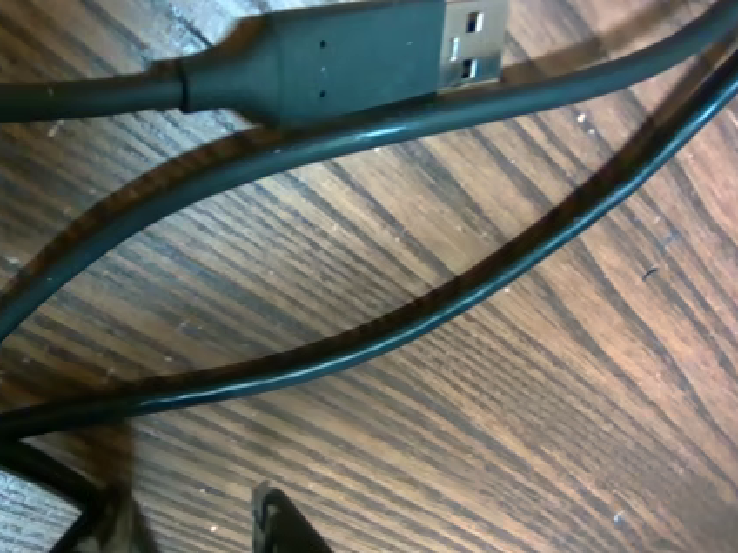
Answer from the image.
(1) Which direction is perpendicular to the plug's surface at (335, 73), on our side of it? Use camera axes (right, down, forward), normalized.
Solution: [0.50, 0.32, -0.80]
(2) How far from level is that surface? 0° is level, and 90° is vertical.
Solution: 1°
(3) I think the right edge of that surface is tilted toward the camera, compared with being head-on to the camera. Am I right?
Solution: no
